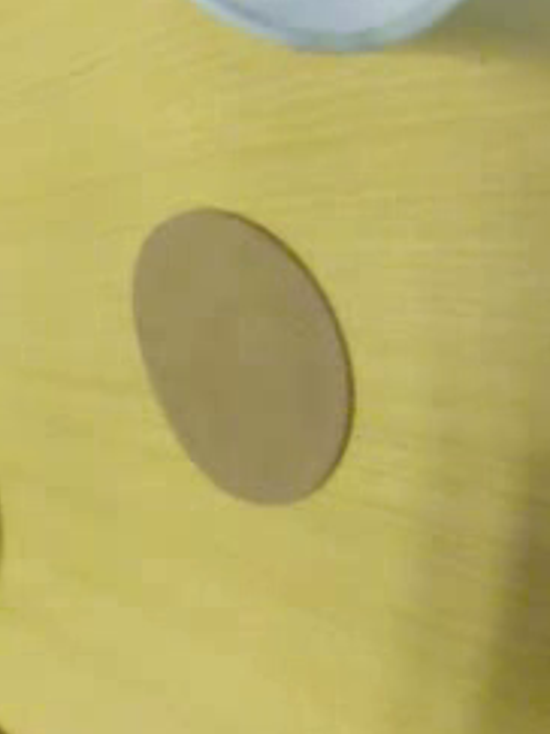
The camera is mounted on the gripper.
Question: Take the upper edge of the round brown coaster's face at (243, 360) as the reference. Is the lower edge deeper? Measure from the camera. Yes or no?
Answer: Yes.

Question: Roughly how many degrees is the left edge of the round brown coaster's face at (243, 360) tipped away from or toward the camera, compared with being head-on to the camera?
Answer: 50 degrees away from the camera.

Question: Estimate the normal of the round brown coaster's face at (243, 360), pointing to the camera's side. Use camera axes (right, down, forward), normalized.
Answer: x=-0.73, y=0.19, z=-0.66

